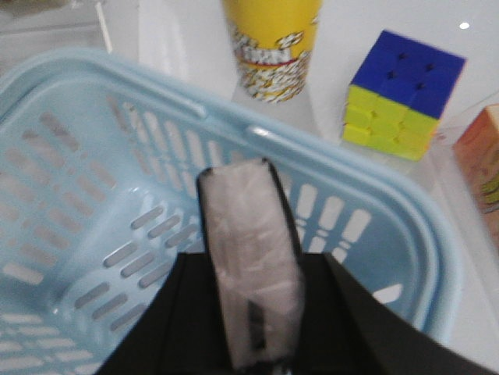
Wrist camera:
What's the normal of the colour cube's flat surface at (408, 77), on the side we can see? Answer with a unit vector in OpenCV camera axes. (-0.03, -0.43, -0.90)
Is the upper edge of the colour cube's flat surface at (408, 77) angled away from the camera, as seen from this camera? Yes
